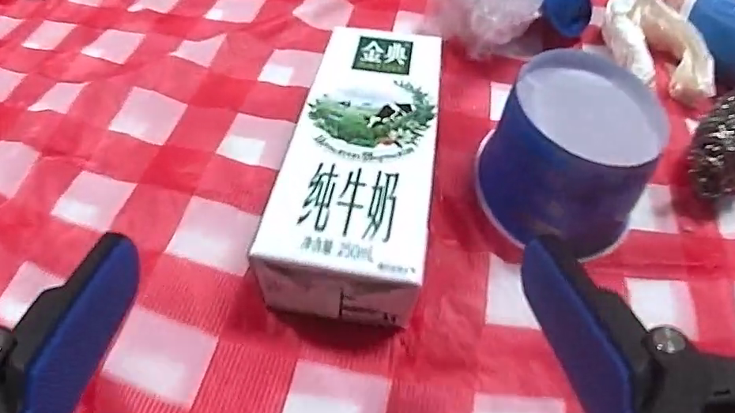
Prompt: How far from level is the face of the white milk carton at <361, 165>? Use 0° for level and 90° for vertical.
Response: 2°

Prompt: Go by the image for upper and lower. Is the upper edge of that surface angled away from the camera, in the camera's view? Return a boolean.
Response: true

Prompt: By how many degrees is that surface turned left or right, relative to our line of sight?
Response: 3° right

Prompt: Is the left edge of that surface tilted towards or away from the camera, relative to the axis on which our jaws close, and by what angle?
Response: 2° away

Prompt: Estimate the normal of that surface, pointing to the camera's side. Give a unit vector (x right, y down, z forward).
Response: x=0.05, y=-0.60, z=-0.80

